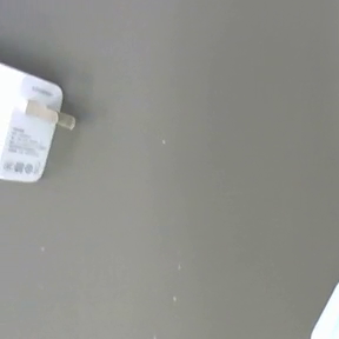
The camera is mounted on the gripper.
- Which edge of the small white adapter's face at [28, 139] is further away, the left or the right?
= The right edge
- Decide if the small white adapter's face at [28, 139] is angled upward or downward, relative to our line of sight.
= Downward
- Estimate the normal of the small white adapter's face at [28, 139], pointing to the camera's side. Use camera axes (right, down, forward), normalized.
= x=0.77, y=0.38, z=-0.51
